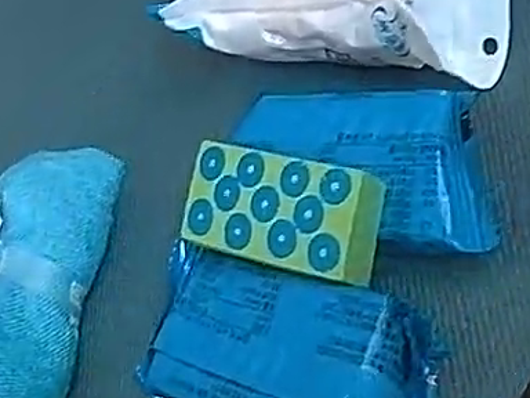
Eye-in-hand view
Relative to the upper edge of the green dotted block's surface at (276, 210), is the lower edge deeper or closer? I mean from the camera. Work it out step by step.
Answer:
Normal (right, down, forward): (-0.58, -0.23, -0.78)
Result: Closer.
